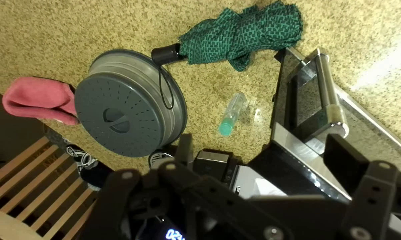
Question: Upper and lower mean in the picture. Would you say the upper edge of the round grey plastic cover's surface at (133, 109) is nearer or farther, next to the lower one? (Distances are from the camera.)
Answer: Nearer.

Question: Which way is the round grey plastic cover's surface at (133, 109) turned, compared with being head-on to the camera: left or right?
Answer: Left.

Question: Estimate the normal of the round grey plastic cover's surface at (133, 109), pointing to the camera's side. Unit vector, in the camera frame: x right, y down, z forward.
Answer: [-0.32, 0.53, -0.78]

